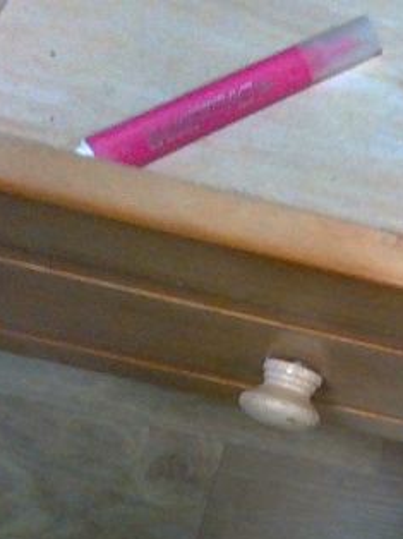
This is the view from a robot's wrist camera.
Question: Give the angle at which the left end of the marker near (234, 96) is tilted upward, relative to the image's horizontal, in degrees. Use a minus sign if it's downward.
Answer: -25

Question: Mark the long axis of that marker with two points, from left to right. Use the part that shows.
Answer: (87, 165) and (373, 31)

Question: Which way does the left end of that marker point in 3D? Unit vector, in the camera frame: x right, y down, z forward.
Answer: [-0.85, 0.53, -0.06]

